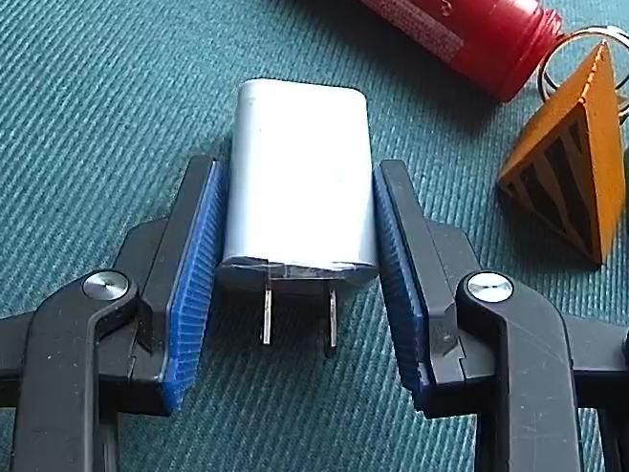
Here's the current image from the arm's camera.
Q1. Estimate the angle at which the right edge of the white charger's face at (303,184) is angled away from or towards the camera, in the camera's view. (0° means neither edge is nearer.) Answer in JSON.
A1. {"direction": "away", "degrees": 8}

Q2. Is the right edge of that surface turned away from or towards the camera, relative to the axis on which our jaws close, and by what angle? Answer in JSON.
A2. {"direction": "away", "degrees": 5}

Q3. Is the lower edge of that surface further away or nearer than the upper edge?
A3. Nearer

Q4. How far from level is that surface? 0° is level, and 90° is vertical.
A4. 10 deg

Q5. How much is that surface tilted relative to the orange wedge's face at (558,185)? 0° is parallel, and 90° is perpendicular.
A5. 87 deg

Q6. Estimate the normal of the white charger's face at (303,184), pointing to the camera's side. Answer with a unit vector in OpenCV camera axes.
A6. x=0.13, y=-0.42, z=-0.90

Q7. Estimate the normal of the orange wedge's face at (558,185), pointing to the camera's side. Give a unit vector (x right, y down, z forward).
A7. x=-0.58, y=0.68, z=-0.45

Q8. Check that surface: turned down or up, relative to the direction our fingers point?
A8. Down

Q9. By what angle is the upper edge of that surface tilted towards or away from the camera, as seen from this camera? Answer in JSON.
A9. {"direction": "towards", "degrees": 44}

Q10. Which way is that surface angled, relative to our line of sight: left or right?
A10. Left

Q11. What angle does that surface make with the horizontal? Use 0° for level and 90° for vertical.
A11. 90 deg

